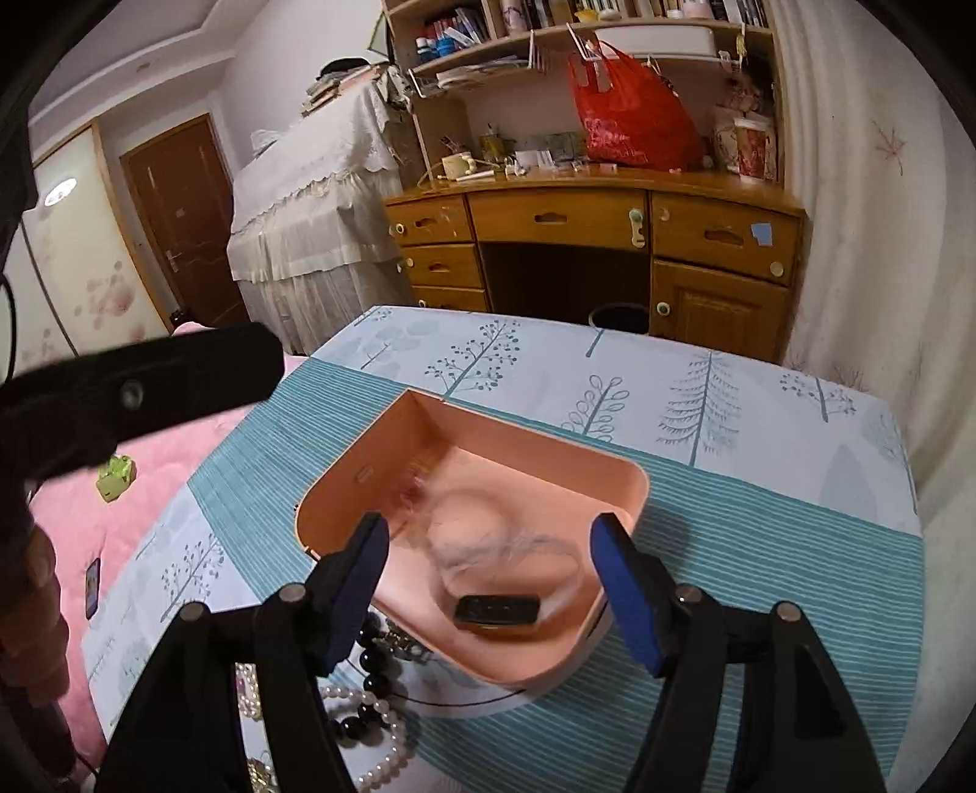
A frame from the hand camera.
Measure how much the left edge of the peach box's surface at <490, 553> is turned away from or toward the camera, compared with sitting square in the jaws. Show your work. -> Normal (right, down, forward): [-0.22, -0.74, -0.64]
Line between the fingertips: [1.00, 0.00, 0.00]
Result: Away from the camera by 13°
